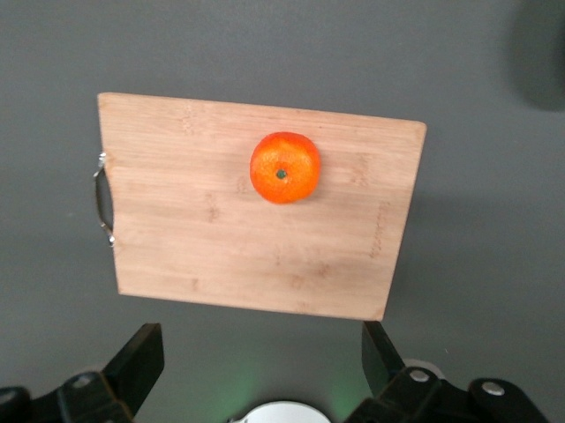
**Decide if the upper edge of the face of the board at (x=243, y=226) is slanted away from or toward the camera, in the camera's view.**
Toward

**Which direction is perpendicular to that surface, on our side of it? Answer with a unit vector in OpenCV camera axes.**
[-0.06, 0.34, -0.94]

